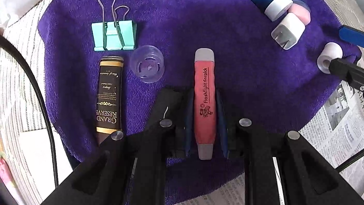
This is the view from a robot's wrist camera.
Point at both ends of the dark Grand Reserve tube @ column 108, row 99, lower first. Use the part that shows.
column 109, row 144 and column 113, row 55
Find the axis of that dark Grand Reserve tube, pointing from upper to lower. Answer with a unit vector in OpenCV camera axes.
x=0.03, y=0.99, z=-0.10
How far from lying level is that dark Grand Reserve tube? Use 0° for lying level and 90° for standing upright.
1°.
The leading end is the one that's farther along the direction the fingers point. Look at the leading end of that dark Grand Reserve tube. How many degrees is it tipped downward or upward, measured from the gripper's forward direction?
51° upward.
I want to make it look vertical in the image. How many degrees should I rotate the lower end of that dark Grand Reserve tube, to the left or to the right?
Turn it 3° to the right.
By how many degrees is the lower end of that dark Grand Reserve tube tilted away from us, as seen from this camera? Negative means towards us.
-6
